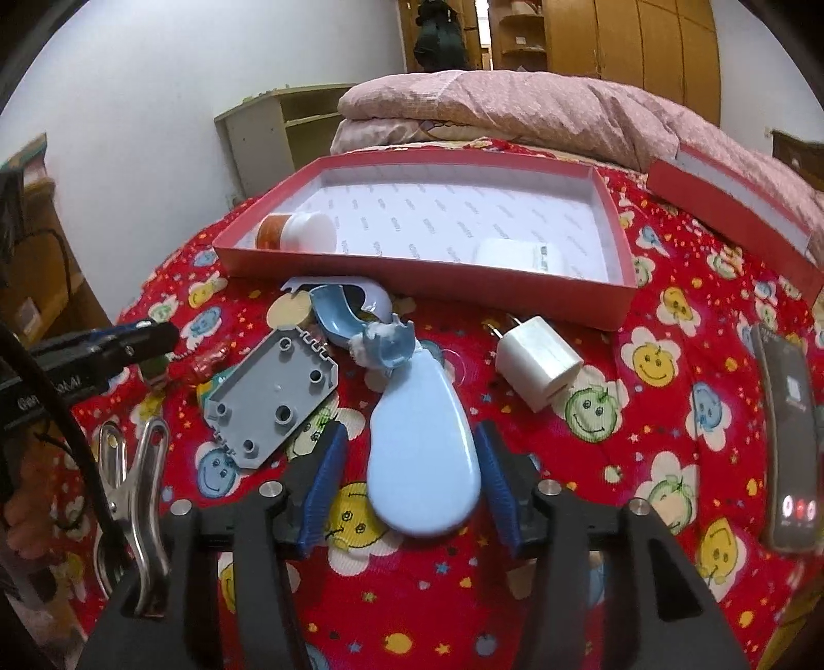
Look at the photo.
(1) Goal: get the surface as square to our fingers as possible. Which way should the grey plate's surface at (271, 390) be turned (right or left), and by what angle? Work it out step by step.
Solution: Normal (right, down, forward): [-0.06, -0.48, -0.87]
Fingers: [0.00, -0.22, 0.98]
Result: turn it right by 5°
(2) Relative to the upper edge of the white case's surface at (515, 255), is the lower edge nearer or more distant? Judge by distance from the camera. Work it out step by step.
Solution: Normal (right, down, forward): [-0.20, -0.64, -0.74]
Result: nearer
